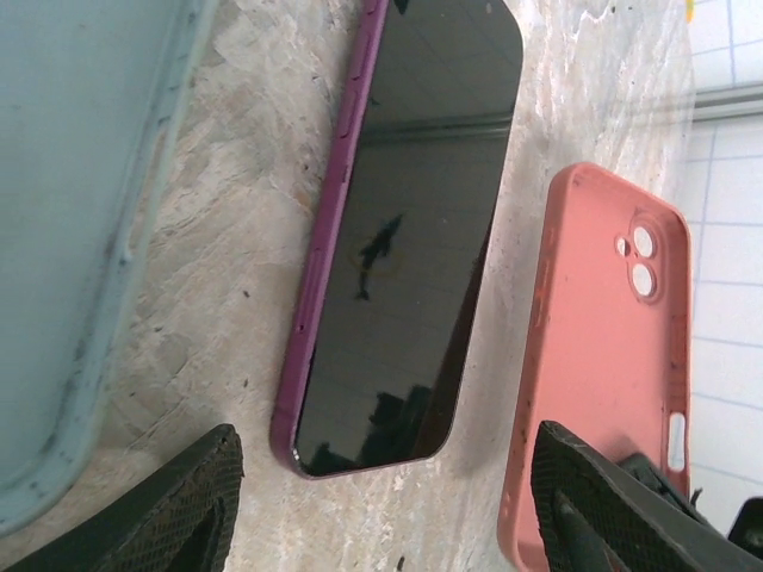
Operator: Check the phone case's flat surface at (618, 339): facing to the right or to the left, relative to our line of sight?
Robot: To the right
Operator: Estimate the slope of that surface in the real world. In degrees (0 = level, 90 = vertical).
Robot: 29 degrees
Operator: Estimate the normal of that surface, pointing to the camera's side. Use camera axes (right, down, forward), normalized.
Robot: [0.41, -0.14, -0.90]
